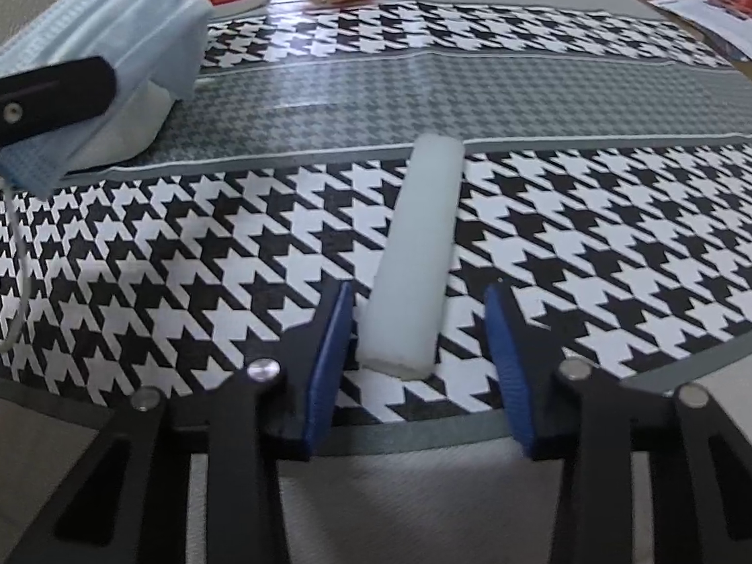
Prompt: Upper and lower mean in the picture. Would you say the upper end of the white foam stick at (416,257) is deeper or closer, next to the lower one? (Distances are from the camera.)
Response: Deeper.

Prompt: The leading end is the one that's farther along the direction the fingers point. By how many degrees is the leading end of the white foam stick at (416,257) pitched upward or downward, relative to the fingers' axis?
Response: 27 degrees up.

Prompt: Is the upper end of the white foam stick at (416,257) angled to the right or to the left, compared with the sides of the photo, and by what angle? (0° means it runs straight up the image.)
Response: 11 degrees right.

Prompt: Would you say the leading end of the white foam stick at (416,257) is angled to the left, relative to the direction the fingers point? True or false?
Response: False.

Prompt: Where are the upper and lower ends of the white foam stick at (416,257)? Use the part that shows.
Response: (439,135) and (392,377)

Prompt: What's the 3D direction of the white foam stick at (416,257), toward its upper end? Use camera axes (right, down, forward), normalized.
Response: (0.21, -0.80, 0.56)

